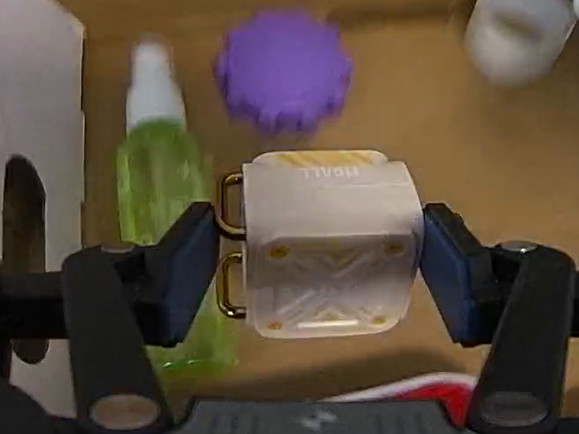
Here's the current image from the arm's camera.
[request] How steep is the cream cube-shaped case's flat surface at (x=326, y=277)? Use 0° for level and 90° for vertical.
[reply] 60 degrees
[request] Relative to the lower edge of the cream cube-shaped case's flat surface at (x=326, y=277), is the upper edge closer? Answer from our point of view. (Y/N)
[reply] Y
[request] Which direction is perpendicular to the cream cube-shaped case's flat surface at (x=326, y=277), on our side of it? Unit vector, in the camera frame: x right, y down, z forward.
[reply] (0.02, 0.61, -0.79)
